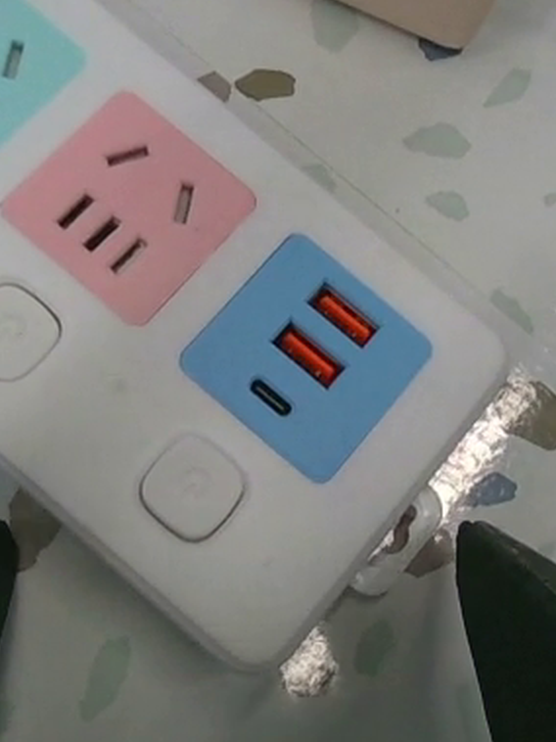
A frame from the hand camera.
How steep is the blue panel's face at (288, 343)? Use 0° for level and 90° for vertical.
1 degree
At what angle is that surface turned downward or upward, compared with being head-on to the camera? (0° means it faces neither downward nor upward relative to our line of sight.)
up by 17 degrees
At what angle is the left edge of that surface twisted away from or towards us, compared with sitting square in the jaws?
towards by 6 degrees
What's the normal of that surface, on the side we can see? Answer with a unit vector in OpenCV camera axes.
(0.12, -0.25, -0.96)
